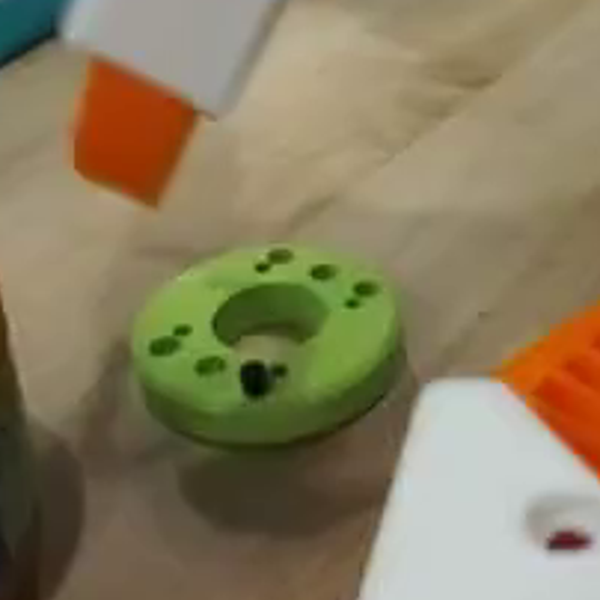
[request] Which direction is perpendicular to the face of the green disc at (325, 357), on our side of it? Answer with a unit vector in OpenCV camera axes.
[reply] x=-0.12, y=-0.76, z=-0.64
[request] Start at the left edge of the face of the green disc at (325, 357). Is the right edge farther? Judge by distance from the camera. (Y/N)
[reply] N
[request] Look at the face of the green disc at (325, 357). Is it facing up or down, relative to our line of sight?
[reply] Up.
